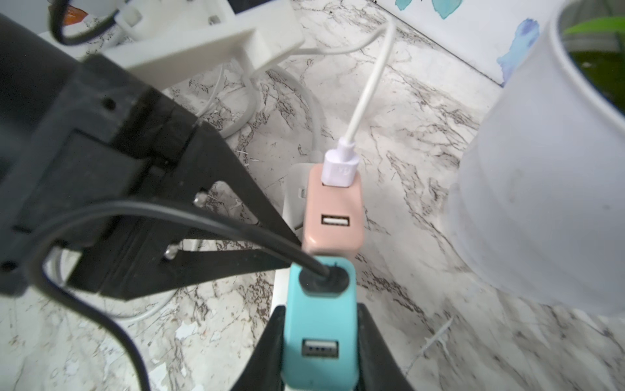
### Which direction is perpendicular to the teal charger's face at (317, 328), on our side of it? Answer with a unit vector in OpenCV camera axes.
x=0.02, y=-0.40, z=-0.92

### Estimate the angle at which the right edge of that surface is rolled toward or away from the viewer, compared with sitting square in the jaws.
2 deg away from the viewer

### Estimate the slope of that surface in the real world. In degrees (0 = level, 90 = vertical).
6 deg

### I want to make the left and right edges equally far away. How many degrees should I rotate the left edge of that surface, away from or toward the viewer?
turn it 2 deg away from the viewer

